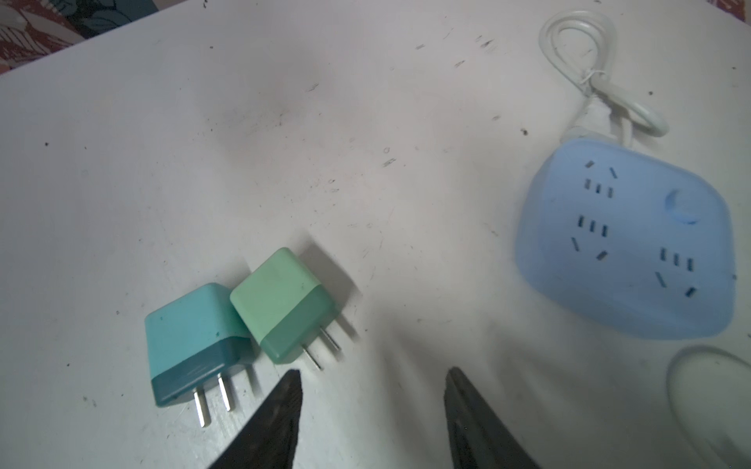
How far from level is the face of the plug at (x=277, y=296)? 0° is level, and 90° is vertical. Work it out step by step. Normal (right, down, forward): [-0.07, -0.39, -0.92]
Up: [-0.02, -0.37, -0.93]
Result: 3°
